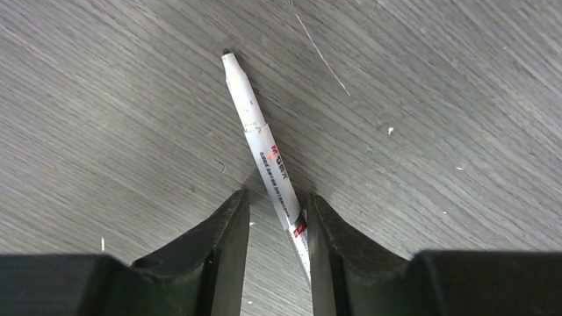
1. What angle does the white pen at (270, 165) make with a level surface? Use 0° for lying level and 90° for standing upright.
2°.
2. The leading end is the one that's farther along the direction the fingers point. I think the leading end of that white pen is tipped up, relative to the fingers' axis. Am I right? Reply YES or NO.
YES
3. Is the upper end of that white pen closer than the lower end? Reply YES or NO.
YES
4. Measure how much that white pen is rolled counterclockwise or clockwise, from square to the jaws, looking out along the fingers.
Counterclockwise by 22°.
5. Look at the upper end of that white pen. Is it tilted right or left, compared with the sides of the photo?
Left.
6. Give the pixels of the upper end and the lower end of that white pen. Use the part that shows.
(225, 49) and (315, 280)
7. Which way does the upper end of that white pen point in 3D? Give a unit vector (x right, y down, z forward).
(-0.32, -0.87, -0.36)
